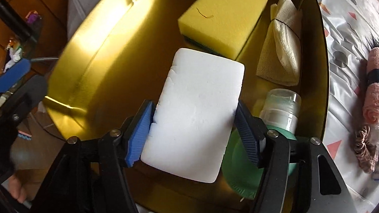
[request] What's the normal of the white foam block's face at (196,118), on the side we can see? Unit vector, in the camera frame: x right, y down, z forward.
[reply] (-0.06, -0.15, -0.99)
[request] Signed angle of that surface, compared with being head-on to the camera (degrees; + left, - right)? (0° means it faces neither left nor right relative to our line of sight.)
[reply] 1
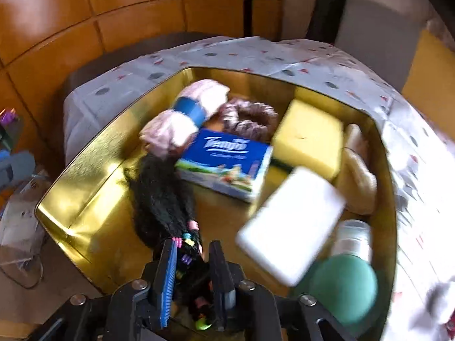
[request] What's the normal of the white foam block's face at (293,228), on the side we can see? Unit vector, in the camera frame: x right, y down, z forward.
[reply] (0.05, -0.62, -0.79)
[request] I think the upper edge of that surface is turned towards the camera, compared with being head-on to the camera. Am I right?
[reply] no
